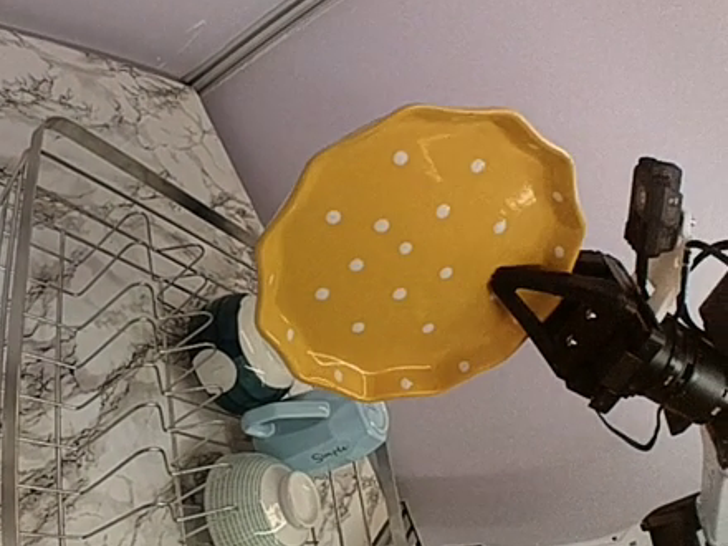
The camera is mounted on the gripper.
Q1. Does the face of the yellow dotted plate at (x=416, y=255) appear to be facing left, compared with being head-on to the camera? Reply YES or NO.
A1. NO

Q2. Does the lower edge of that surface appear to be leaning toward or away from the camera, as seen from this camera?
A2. Away

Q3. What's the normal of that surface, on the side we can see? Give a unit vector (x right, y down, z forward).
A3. x=0.27, y=0.54, z=-0.80

